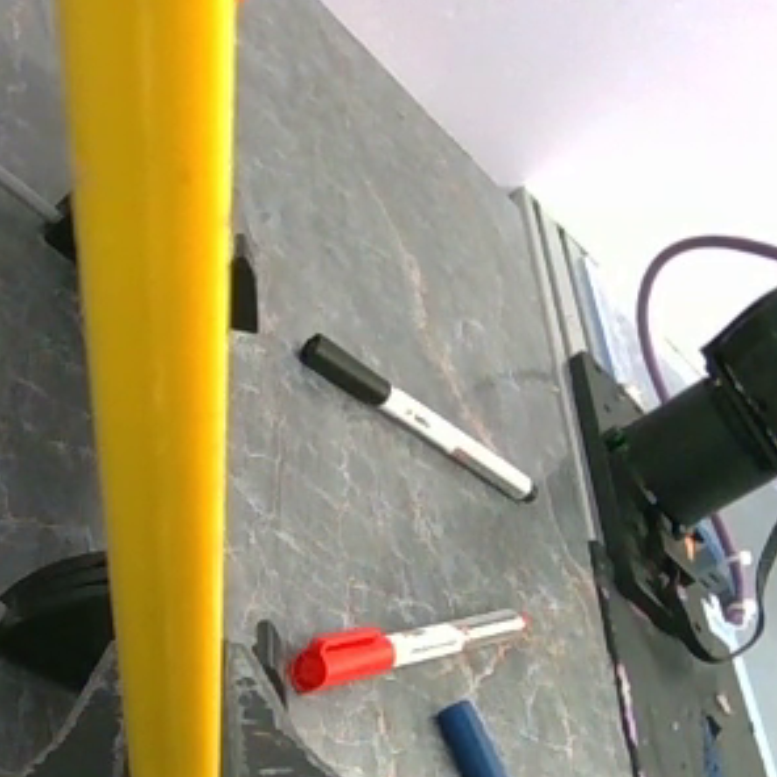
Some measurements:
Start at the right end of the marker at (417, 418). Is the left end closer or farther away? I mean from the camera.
Closer
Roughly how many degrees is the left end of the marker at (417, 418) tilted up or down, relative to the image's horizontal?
33° up
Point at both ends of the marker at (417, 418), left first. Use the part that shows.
(304, 344) and (532, 494)
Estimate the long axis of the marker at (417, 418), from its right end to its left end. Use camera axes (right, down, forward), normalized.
[-0.64, -0.43, -0.63]
